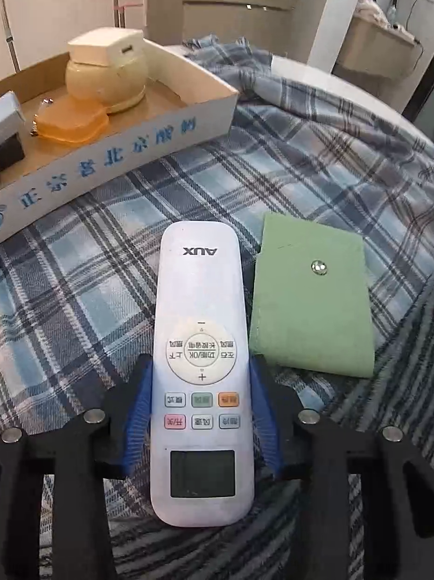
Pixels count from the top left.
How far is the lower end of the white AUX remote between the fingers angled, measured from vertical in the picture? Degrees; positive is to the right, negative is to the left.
2
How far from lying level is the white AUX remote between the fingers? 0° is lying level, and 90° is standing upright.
5°
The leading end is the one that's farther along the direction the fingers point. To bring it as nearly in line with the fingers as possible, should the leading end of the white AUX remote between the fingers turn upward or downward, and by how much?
turn it downward by 45°
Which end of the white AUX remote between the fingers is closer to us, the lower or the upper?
the lower end
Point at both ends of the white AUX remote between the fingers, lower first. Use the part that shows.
(205, 526) and (196, 221)
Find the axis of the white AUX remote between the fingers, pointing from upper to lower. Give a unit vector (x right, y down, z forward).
(0.06, 0.87, -0.48)
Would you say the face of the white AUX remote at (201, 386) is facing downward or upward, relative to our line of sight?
upward
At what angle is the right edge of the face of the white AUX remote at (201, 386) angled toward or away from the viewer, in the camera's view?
away from the viewer by 2°
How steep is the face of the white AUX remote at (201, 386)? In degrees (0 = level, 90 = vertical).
6°
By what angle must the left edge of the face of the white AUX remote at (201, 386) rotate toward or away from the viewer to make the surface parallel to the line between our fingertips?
turn it away from the viewer by 1°
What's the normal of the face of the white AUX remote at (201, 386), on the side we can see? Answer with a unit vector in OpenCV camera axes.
(0.08, -0.48, -0.87)
